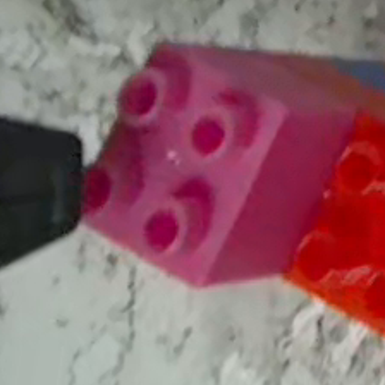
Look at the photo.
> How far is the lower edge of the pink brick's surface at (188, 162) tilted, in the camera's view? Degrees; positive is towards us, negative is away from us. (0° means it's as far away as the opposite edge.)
4
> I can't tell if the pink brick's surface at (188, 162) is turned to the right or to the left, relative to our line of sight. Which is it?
to the left
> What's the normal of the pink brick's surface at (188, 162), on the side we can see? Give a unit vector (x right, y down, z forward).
x=-0.65, y=-0.03, z=-0.76
